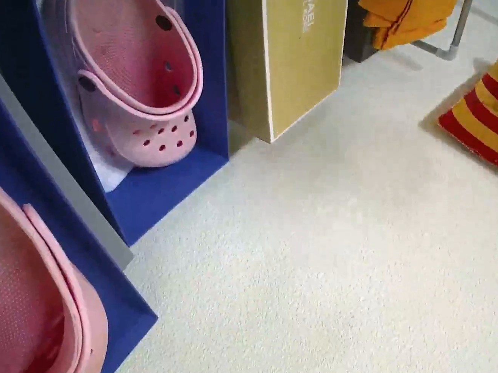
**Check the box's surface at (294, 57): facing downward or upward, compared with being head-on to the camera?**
downward

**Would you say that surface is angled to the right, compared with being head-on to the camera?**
yes

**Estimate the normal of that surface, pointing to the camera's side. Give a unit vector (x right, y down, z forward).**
[0.76, 0.40, -0.52]

